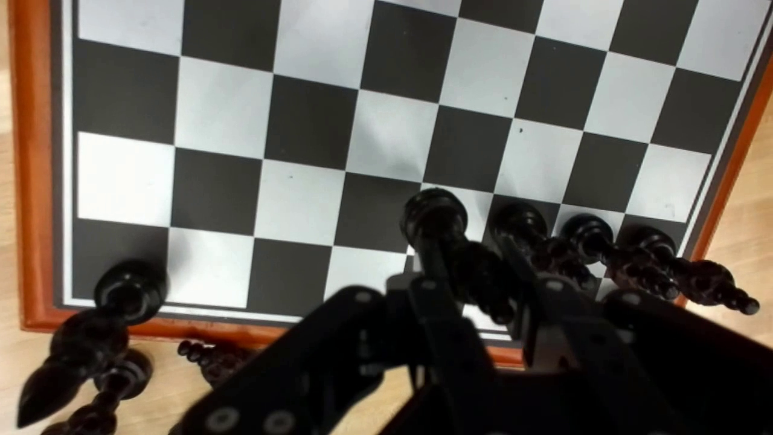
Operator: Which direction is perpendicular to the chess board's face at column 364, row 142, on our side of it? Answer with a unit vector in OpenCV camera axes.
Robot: (0.14, 0.29, -0.95)
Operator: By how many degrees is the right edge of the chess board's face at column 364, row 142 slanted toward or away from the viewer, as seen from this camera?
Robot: 5° away from the viewer
